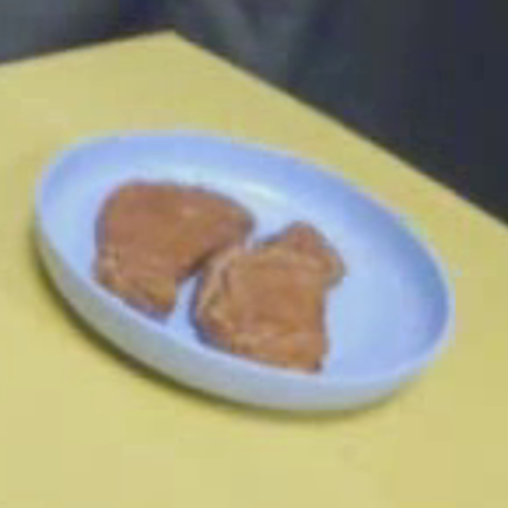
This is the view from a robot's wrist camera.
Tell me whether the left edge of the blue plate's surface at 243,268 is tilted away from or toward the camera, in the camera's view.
Toward.
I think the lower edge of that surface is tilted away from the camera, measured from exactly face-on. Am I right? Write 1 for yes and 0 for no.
0
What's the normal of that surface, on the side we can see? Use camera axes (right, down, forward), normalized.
x=0.29, y=-0.80, z=-0.53
